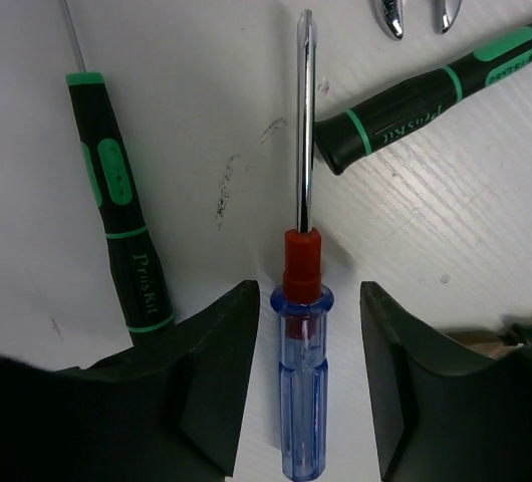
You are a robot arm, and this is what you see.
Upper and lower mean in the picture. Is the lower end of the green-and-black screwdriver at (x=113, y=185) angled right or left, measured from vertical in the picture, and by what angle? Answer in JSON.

{"direction": "right", "degrees": 15}

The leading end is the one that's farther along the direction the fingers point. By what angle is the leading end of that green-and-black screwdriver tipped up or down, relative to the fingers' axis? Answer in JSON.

{"direction": "up", "degrees": 57}

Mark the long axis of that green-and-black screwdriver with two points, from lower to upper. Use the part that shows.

(x=152, y=339) and (x=65, y=0)

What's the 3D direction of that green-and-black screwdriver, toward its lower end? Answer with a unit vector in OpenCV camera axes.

x=0.14, y=0.95, z=0.27

